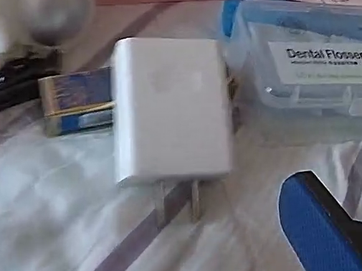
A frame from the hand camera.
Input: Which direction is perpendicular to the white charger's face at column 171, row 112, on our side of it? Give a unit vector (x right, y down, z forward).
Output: [0.26, -0.20, -0.94]
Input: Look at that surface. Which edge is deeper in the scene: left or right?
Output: The right edge.
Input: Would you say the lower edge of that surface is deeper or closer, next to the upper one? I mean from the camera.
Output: Closer.
